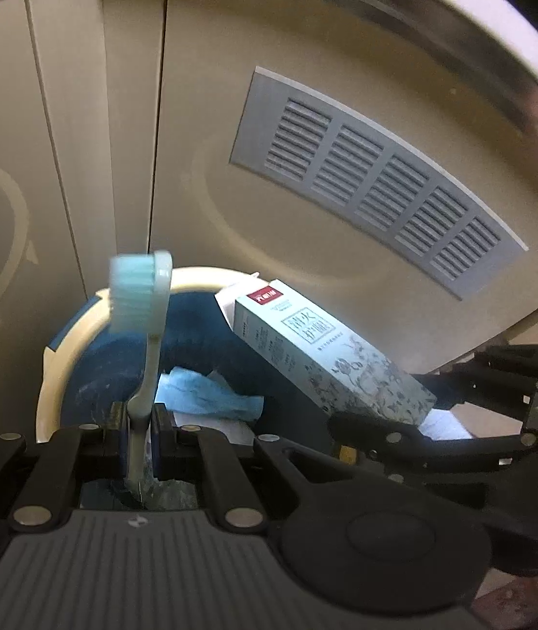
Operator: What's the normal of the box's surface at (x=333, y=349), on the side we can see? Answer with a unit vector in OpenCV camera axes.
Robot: (0.06, -0.76, -0.65)
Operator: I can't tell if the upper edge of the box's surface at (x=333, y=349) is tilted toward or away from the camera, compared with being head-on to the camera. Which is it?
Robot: away from the camera
